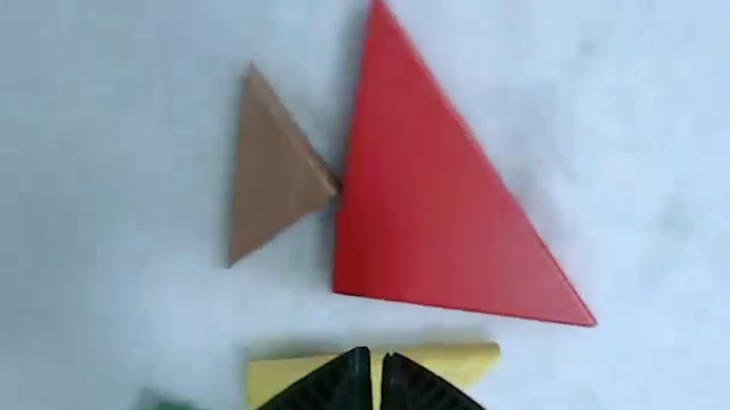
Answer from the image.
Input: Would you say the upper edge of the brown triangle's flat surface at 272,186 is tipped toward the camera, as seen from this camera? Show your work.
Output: Normal (right, down, forward): [-0.18, 0.21, -0.96]
Result: Yes.
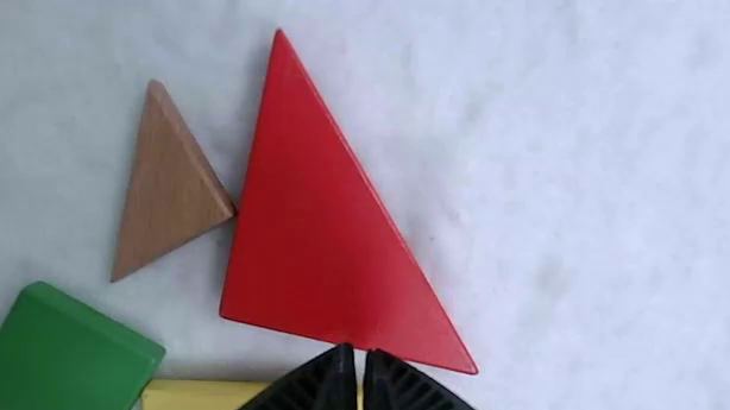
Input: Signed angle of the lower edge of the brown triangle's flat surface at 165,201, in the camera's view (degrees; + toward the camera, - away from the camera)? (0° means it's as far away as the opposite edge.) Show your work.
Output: Normal (right, down, forward): [-0.09, 0.06, -0.99]
Result: -5
